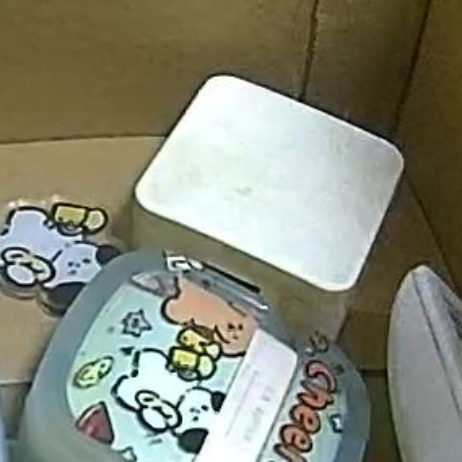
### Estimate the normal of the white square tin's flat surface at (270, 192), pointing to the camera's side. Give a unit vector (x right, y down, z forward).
x=0.15, y=-0.67, z=-0.72

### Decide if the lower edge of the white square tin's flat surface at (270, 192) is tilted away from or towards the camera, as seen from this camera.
towards the camera

